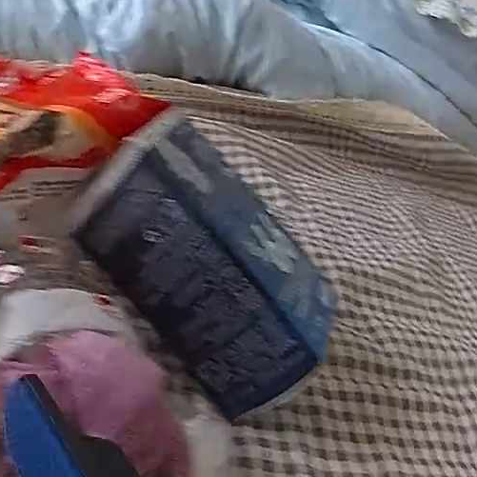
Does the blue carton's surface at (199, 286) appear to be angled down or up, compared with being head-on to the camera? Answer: Down
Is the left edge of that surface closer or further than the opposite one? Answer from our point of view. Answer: Further
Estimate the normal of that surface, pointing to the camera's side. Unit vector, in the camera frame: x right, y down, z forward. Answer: [-0.22, 0.38, -0.90]
